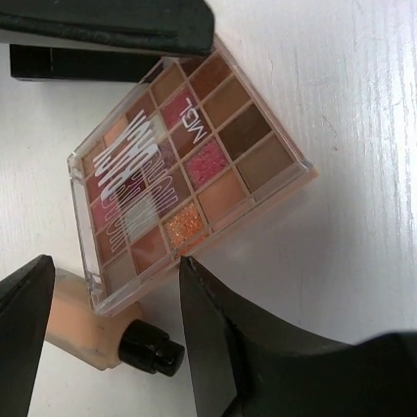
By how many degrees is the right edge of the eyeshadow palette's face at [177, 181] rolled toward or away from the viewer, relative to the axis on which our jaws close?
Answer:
Toward the viewer by 41°
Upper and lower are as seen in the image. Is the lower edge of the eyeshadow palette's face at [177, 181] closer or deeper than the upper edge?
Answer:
Closer
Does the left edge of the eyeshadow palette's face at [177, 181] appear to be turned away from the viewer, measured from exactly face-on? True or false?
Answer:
True
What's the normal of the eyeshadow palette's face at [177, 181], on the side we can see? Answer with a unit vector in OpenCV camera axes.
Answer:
x=-0.51, y=-0.28, z=-0.81
